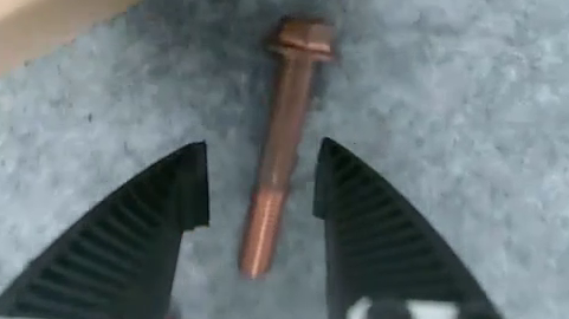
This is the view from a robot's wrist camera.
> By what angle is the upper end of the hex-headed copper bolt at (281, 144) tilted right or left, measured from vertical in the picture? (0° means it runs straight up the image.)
12° right.
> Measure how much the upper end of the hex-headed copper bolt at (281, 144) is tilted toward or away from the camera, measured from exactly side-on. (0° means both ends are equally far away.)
18° toward the camera.
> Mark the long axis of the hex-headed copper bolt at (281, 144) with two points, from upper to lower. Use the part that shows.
(307, 17) and (253, 278)
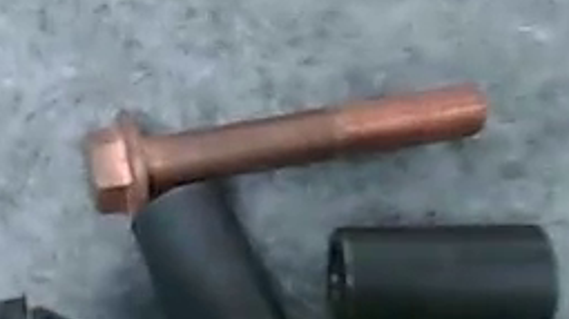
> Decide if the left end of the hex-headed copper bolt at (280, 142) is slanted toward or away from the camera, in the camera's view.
Toward the camera.
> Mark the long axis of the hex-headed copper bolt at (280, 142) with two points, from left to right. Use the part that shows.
(88, 174) and (488, 107)
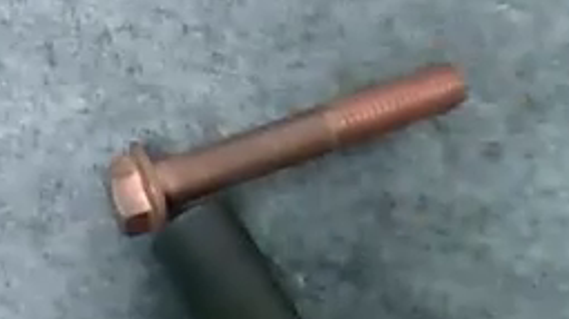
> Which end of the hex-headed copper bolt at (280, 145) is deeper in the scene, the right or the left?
The right end.
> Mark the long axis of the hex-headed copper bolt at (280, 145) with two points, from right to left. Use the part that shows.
(464, 82) and (111, 202)
